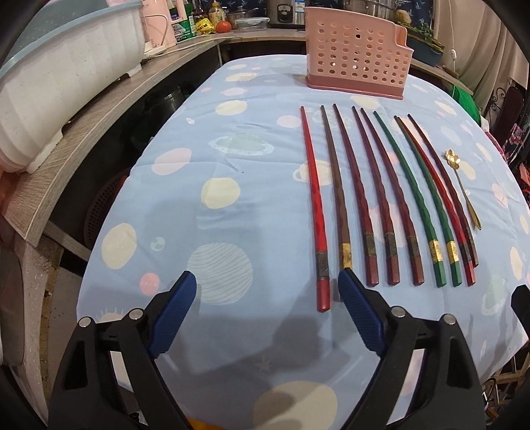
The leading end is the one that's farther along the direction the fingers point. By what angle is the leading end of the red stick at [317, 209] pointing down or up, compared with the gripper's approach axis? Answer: up by 43 degrees
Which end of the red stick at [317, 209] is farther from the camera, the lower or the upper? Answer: the upper end
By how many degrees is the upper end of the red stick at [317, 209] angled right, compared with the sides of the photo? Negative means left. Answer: -6
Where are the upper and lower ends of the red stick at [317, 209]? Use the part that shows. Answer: [301, 106] and [324, 312]
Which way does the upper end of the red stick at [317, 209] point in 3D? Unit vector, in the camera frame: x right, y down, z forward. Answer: (0.05, -0.85, 0.53)
